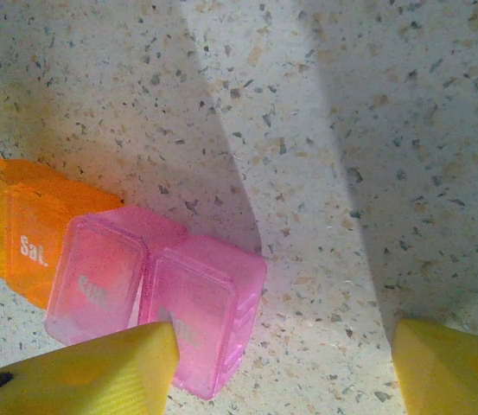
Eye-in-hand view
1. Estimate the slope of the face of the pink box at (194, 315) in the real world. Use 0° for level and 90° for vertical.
7 degrees
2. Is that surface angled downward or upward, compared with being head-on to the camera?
down
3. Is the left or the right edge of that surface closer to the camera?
right
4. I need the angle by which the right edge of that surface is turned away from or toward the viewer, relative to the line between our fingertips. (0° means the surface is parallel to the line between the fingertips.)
toward by 15 degrees
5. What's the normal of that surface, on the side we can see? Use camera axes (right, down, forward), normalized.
(-0.37, 0.11, -0.92)
